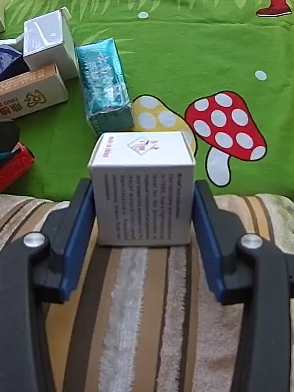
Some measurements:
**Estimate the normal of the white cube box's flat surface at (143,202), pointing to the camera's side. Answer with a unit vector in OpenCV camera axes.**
[-0.01, 0.46, -0.89]

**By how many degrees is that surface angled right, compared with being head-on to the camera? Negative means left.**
-1

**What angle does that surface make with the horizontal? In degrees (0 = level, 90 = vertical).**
42°

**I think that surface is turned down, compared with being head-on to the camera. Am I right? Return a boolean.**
true

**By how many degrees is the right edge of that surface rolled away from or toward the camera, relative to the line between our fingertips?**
toward the camera by 1°

